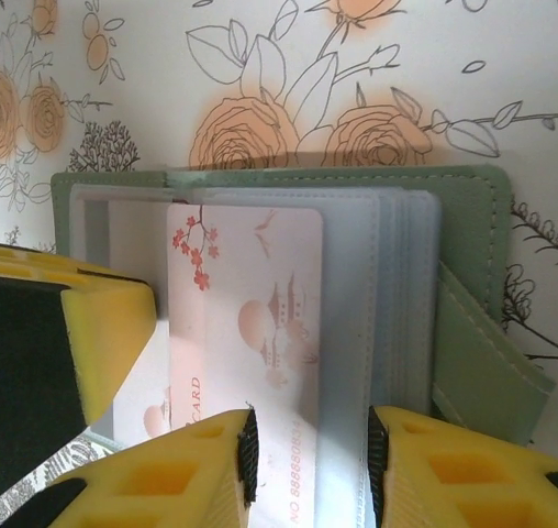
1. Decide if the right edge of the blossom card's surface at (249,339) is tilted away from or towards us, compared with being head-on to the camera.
Towards
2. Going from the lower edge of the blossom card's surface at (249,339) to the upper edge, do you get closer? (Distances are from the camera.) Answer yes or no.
Yes
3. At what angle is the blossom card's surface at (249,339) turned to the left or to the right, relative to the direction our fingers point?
37 deg left
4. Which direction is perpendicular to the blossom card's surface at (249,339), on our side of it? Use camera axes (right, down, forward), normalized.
x=-0.63, y=0.10, z=-0.77
